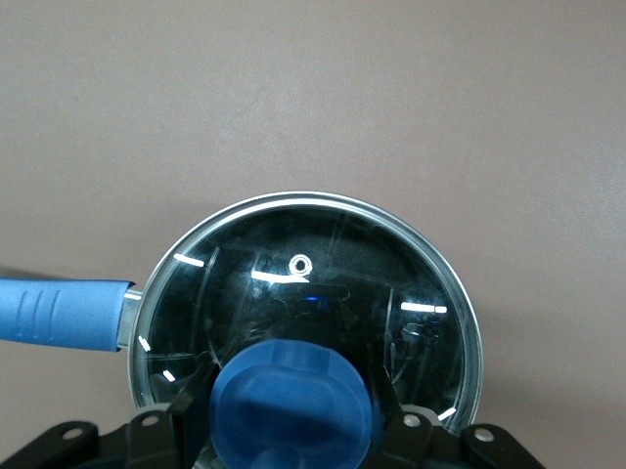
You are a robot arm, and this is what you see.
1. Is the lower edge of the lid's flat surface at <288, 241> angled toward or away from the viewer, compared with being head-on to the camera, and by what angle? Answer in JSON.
{"direction": "away", "degrees": 2}
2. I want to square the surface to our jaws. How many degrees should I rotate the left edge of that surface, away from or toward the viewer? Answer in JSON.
{"turn": "toward", "degrees": 1}
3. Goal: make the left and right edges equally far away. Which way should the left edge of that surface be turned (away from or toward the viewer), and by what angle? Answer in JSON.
{"turn": "toward", "degrees": 6}
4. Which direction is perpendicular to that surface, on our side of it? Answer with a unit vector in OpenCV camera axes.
[-0.04, 0.01, -1.00]
